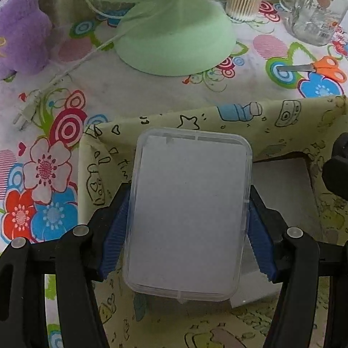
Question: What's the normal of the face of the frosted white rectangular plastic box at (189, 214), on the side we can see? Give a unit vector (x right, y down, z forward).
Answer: x=-0.02, y=-0.10, z=-0.99

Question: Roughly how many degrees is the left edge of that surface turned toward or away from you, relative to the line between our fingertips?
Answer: 1 deg toward

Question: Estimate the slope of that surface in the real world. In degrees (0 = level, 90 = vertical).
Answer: 9 deg

